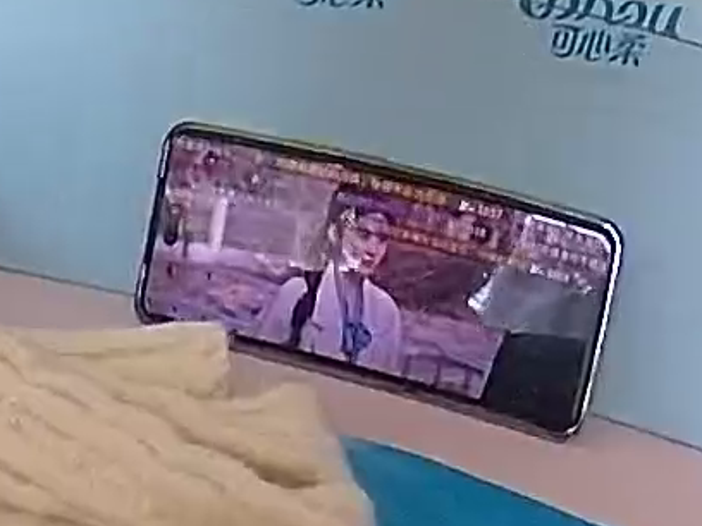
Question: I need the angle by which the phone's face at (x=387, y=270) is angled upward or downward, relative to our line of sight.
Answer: 4° up

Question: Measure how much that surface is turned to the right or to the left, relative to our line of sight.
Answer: 7° left

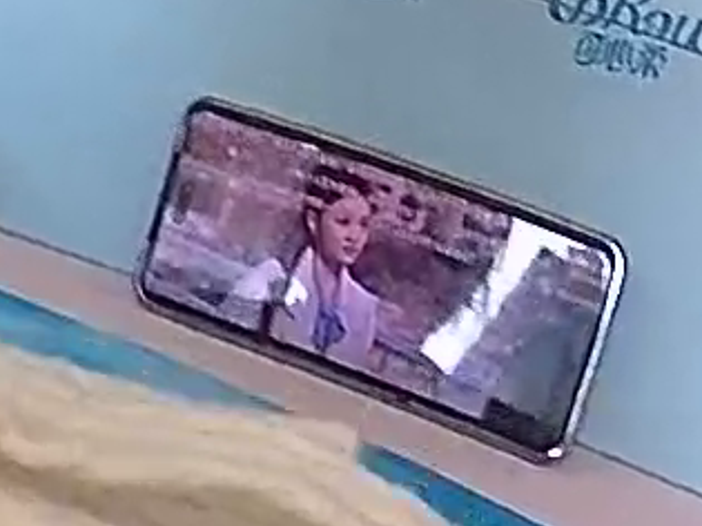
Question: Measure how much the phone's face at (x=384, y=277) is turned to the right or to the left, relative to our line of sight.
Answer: 5° left

